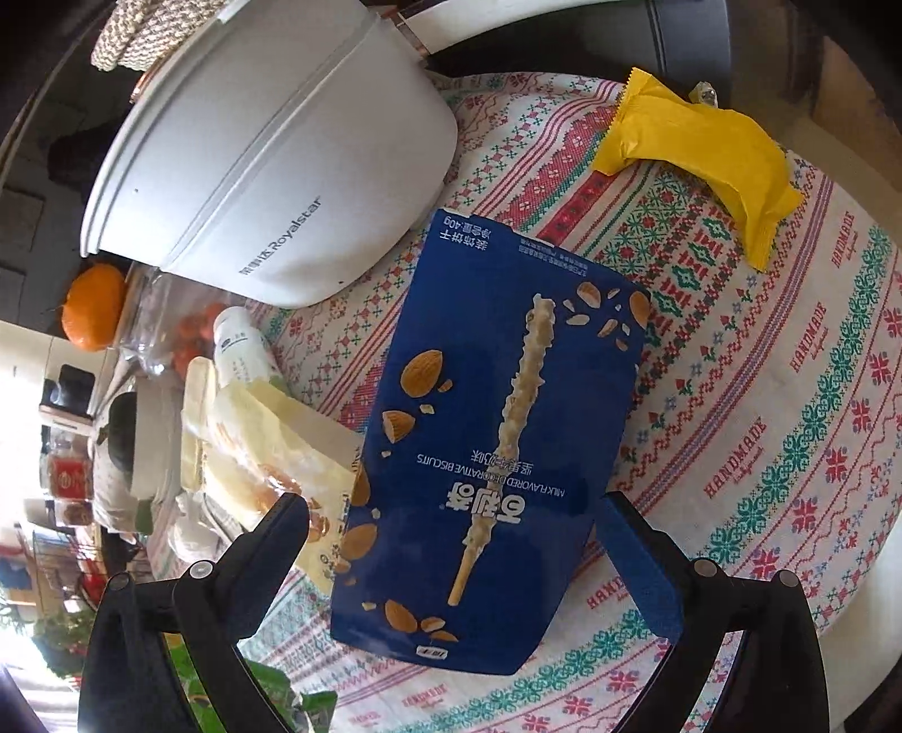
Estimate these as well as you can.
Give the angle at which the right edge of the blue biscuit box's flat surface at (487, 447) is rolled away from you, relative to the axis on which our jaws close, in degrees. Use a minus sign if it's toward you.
4
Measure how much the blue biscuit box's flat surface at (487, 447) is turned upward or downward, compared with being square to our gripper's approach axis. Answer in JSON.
{"direction": "up", "degrees": 14}
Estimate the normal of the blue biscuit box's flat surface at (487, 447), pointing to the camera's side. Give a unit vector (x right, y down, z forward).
x=0.07, y=-0.08, z=-0.99
